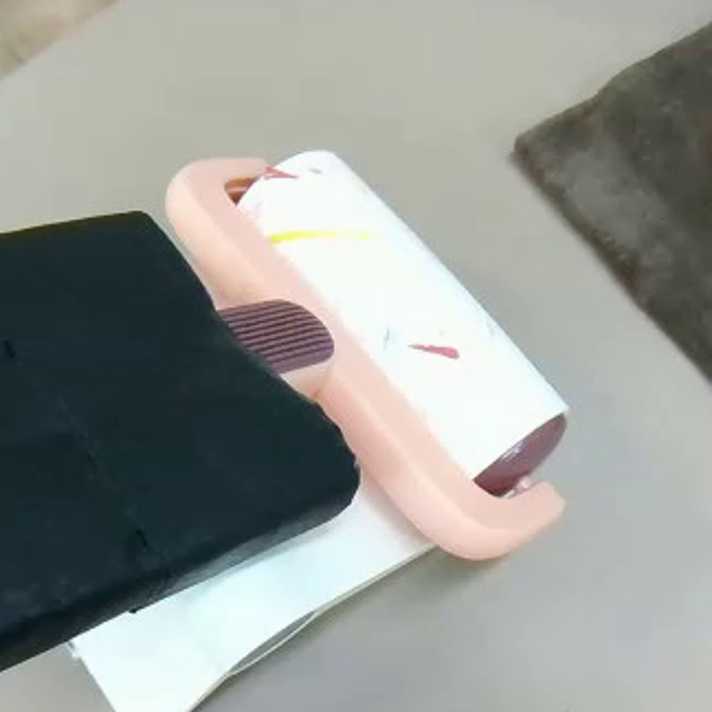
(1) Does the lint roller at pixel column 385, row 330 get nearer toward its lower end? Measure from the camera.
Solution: Yes
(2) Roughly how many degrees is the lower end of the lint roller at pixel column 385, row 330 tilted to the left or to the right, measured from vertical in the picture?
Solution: 38 deg right
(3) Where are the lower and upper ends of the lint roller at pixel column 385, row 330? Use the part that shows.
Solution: column 536, row 535 and column 221, row 135
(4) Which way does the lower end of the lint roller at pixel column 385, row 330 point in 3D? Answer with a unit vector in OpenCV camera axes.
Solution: (0.58, 0.76, -0.31)
